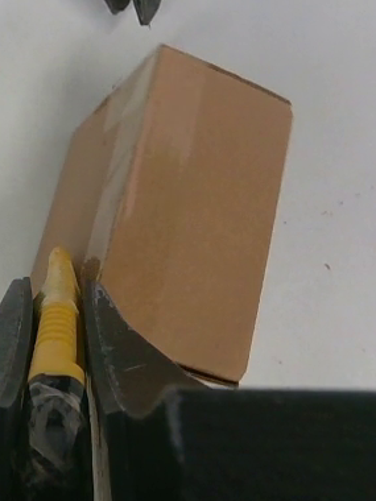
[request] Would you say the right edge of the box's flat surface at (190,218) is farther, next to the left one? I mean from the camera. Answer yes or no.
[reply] Yes.
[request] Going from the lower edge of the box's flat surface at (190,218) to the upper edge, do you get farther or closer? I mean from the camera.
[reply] Farther.
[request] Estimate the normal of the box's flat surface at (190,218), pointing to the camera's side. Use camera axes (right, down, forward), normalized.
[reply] (0.48, -0.14, -0.87)
